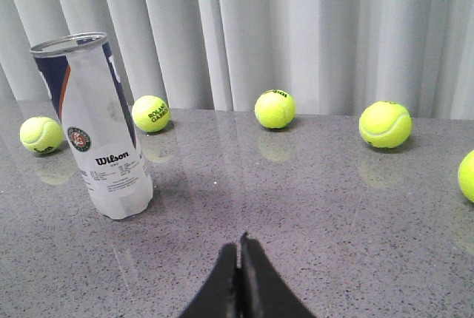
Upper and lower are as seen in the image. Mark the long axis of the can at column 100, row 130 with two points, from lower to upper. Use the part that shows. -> column 129, row 216 and column 68, row 35
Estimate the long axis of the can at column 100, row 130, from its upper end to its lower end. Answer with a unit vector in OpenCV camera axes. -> (0.09, 0.84, 0.53)
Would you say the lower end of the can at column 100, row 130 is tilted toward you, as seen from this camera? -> No.
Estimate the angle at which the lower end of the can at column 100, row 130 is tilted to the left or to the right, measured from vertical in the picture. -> 19 deg to the right.
